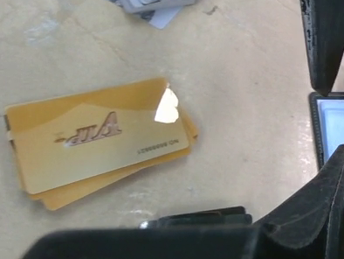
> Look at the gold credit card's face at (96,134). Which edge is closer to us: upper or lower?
The lower edge
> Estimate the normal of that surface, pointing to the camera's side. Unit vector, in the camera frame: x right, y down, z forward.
[0.06, -0.31, -0.95]
